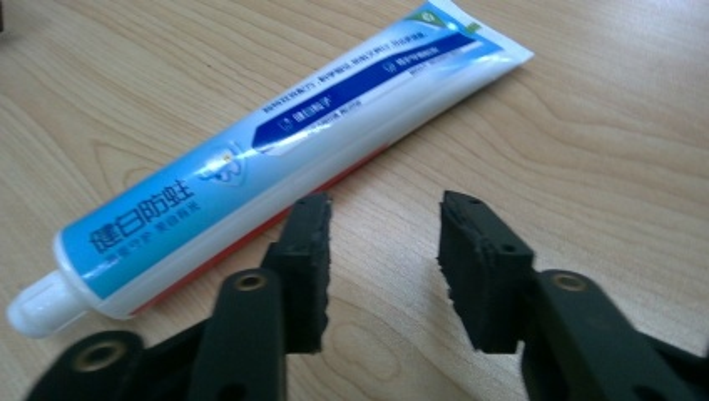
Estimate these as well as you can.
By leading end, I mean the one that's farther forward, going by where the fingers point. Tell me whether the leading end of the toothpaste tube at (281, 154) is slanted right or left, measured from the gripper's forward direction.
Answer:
Right
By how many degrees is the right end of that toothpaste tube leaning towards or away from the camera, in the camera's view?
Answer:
17 degrees away from the camera
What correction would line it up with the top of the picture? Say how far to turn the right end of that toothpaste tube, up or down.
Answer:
Turn it 33 degrees down
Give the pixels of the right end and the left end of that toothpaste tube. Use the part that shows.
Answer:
(509, 7) and (16, 327)
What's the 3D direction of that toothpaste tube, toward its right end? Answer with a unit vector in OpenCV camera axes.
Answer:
[0.77, -0.57, 0.27]
